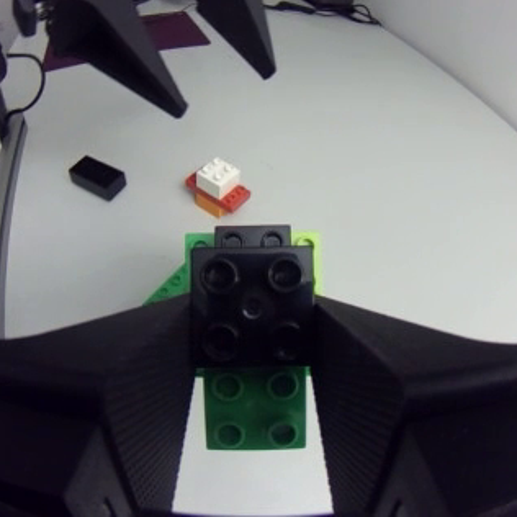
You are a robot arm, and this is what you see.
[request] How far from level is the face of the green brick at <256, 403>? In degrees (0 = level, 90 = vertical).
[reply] 39°
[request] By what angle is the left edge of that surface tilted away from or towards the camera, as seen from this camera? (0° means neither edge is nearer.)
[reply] towards the camera by 2°
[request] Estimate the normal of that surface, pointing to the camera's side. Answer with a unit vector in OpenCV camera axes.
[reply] x=0.03, y=0.07, z=-1.00
